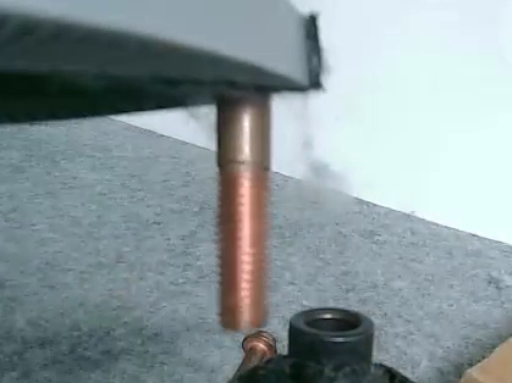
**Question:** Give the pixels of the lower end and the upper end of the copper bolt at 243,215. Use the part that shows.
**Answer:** 243,329 and 241,94

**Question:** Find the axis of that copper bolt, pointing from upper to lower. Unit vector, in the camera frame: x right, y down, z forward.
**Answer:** x=0.00, y=0.98, z=-0.18

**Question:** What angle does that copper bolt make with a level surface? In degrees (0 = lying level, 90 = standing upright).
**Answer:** 56°

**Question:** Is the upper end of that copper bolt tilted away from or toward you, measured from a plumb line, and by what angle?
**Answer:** 34° away from me

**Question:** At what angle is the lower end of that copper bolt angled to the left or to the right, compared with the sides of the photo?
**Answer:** 1° to the right

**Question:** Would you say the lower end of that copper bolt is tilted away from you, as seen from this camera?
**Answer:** no

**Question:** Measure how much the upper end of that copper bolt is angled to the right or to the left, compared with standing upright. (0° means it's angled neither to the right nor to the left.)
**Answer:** 1° to the left

